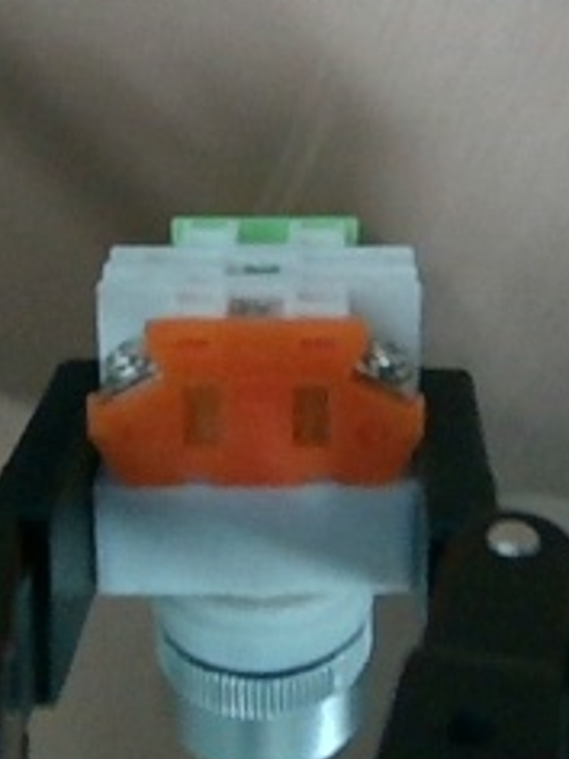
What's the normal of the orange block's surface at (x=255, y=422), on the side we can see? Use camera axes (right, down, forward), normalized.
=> (-0.04, 0.49, -0.87)
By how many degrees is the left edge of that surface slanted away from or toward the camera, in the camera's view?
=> Away from the camera by 4°
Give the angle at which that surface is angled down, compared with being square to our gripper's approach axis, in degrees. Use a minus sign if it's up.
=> 8
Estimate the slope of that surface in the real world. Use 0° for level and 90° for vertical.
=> 5°
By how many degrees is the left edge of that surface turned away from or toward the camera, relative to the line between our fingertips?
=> 0°
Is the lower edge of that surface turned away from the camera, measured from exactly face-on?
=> Yes
